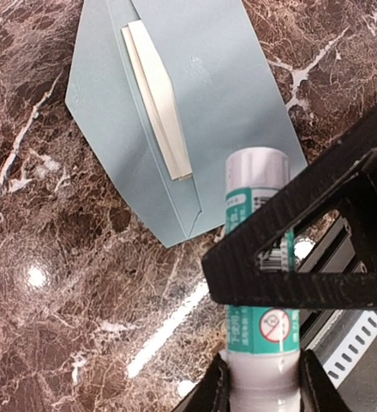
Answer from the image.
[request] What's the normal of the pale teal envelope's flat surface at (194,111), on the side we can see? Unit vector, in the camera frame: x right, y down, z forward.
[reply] [0.16, 0.04, -0.99]
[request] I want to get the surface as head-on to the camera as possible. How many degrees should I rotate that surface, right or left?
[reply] turn it left by 11°
